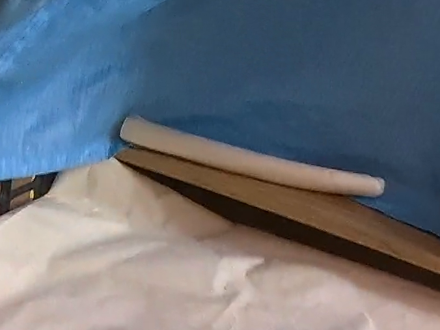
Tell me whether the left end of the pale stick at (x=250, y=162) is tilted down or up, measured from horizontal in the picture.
up
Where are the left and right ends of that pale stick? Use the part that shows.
(x=119, y=133) and (x=381, y=198)
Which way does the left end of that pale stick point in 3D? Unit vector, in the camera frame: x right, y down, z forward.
(-0.97, -0.25, 0.03)
